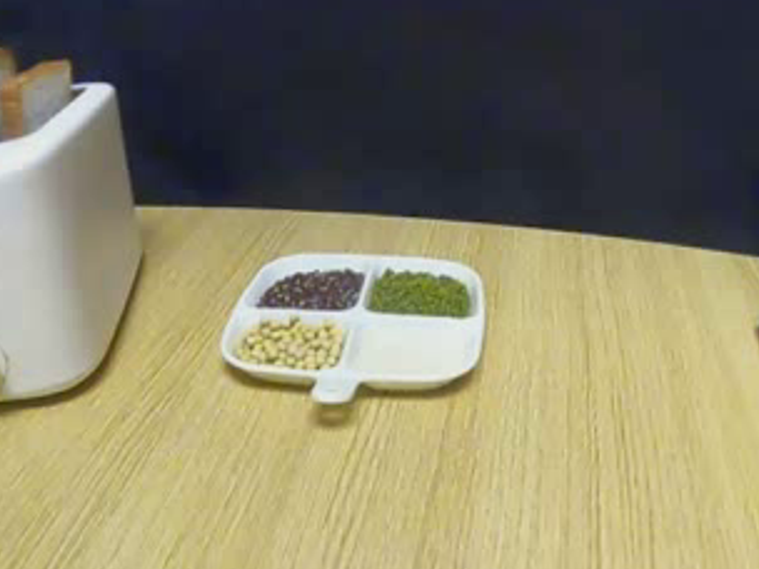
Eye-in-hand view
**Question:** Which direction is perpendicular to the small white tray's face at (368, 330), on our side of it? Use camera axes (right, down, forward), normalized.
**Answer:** (-0.01, -0.88, -0.48)

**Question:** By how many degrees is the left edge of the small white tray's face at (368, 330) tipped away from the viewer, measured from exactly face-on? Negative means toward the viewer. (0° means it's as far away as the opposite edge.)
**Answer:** 2

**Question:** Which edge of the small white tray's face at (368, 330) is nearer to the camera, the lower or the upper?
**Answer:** The lower edge

